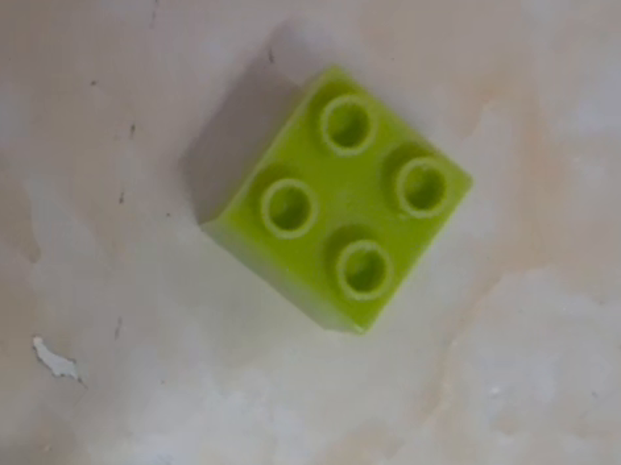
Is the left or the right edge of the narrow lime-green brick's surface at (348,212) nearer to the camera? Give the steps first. Normal (right, down, forward): x=0.28, y=-0.11, z=-0.95
Result: left
